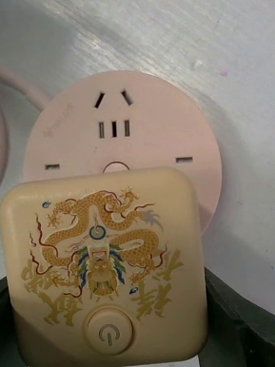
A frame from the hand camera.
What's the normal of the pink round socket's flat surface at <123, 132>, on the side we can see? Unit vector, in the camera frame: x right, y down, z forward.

x=-0.19, y=-0.02, z=-0.98

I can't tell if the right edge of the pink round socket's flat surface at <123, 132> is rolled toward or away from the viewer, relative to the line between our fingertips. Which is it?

Toward the viewer.

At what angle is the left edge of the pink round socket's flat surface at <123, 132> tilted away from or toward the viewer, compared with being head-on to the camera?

13 degrees away from the viewer.

